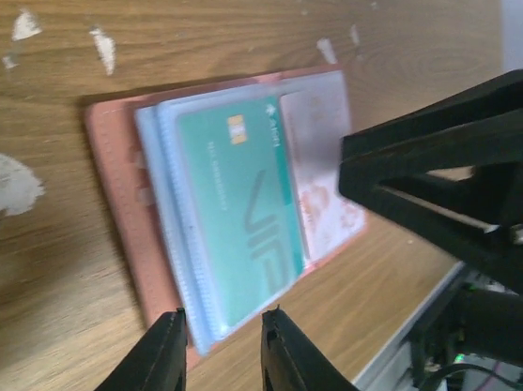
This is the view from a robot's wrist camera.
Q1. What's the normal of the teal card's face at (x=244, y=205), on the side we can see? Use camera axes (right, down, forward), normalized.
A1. (0.74, 0.03, -0.68)

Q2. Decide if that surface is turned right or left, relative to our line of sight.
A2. Right.

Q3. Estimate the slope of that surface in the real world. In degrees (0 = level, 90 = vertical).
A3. 1 degree.

